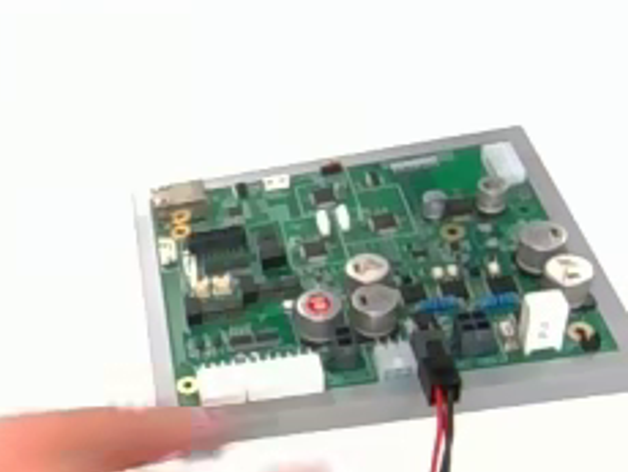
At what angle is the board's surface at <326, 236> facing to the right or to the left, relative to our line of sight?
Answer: 1 degree right
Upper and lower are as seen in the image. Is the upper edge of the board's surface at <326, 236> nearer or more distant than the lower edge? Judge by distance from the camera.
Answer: More distant
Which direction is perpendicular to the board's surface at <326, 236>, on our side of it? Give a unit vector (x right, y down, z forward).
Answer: x=0.00, y=-0.74, z=-0.67
